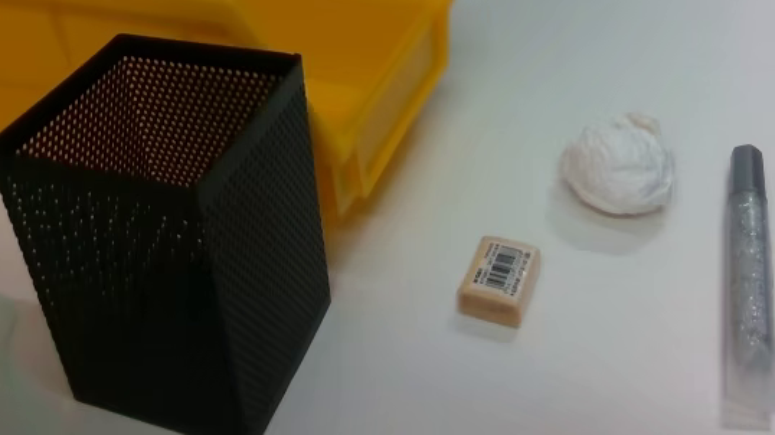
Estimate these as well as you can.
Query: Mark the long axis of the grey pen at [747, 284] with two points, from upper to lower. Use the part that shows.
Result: [744, 144] and [748, 431]
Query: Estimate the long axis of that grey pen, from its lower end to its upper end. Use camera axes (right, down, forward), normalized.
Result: (0.29, -0.68, 0.68)
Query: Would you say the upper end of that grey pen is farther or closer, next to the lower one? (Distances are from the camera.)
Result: Farther
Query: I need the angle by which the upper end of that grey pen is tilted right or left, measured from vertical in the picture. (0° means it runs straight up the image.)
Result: 1° left
